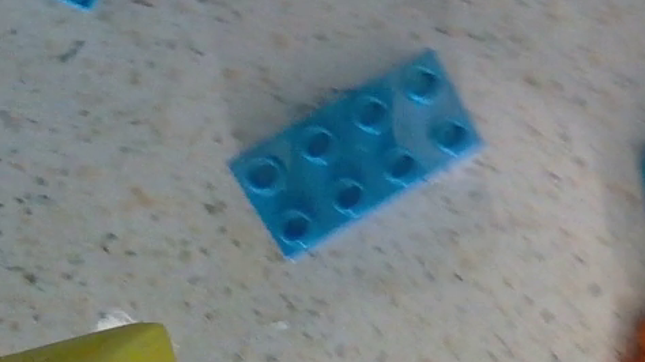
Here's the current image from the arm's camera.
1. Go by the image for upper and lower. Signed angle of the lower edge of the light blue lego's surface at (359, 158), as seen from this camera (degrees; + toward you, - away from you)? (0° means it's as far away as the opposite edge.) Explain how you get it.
Normal (right, down, forward): [-0.06, 0.04, -1.00]
Result: 0
